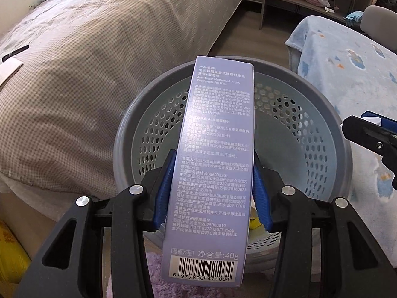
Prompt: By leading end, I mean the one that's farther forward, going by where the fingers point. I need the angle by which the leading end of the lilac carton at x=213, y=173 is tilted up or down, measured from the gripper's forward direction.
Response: Up by 45°.

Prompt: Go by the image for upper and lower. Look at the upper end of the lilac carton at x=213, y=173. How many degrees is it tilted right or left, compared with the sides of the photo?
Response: Right by 5°.

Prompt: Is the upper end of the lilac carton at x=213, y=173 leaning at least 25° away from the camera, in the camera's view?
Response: No.

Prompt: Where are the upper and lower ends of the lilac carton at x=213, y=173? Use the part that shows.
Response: x=223, y=58 and x=201, y=286

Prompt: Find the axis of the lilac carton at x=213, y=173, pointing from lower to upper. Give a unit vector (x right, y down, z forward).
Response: (0.12, -0.94, 0.31)

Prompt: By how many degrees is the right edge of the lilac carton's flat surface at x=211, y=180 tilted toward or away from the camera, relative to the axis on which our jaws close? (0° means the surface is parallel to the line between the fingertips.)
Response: Away from the camera by 3°.

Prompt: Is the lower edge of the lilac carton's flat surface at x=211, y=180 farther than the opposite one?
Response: No.

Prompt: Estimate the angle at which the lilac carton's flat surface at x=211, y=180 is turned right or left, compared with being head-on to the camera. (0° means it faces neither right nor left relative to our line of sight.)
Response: Right by 4°.

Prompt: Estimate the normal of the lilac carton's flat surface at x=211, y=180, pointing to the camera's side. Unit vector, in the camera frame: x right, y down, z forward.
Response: (0.01, -0.31, -0.95)

